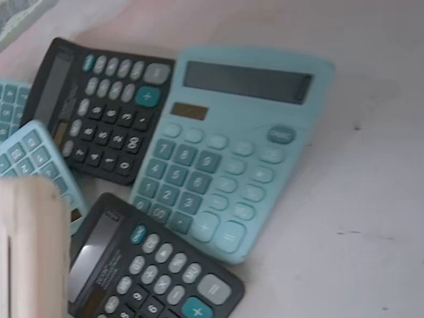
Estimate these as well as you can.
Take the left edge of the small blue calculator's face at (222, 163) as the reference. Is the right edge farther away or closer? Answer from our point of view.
Closer.
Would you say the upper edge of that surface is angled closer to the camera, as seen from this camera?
No.
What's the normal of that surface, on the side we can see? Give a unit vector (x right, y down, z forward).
(-0.34, -0.22, -0.91)
